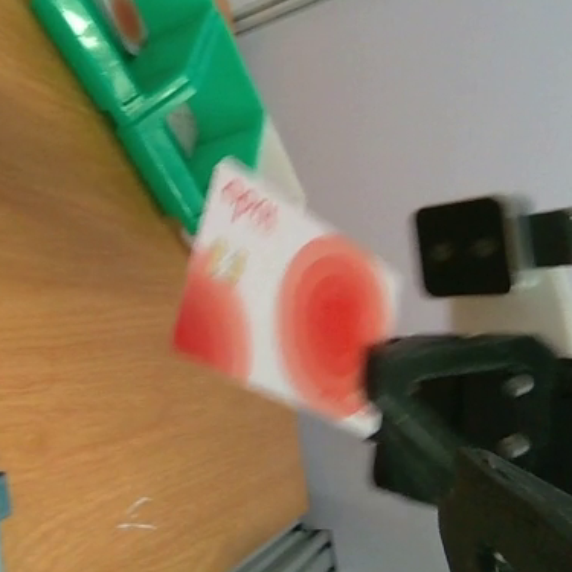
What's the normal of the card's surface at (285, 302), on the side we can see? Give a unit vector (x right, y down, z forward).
[0.72, -0.04, -0.69]
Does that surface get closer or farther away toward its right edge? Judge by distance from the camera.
Farther away.
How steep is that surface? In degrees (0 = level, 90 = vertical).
26°.
